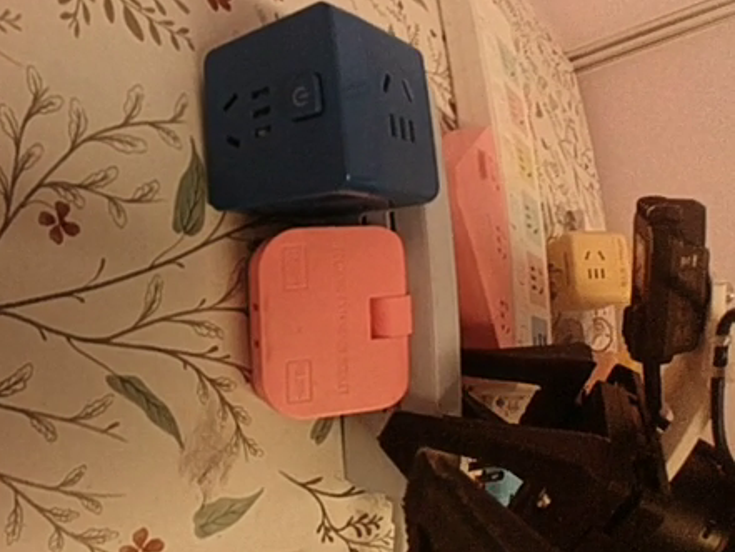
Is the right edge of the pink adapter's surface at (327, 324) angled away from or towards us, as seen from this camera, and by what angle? 24 degrees away from us
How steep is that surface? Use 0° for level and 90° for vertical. 29 degrees
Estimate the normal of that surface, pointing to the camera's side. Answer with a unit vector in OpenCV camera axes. (0.46, -0.02, -0.89)
